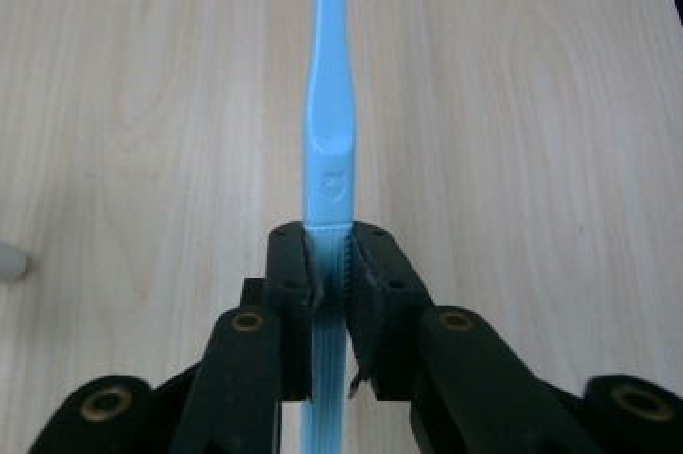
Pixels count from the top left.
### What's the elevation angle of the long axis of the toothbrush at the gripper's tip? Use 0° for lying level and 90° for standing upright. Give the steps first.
Ends: upper (331, 0); lower (329, 452)
Axis, lower to upper (right, down, forward): [0.01, -0.98, -0.18]
Up: [-0.02, -0.27, -0.96]
Result: 26 degrees.

